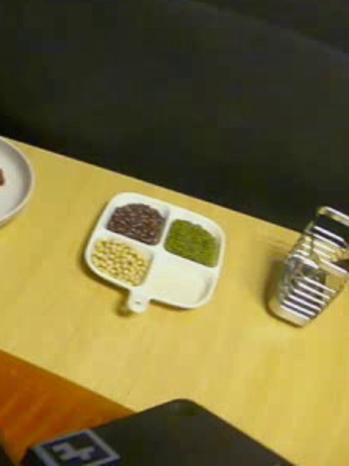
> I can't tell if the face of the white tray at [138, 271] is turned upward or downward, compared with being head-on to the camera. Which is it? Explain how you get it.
Normal (right, down, forward): [0.30, -0.70, -0.65]
Result: up
